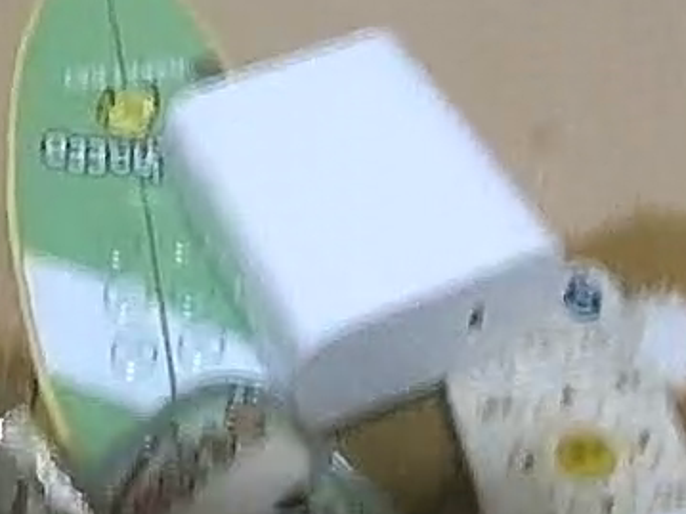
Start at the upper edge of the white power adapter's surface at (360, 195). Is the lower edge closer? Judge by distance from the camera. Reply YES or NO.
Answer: YES
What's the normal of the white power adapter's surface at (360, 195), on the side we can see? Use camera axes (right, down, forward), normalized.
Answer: [0.02, -0.61, -0.79]
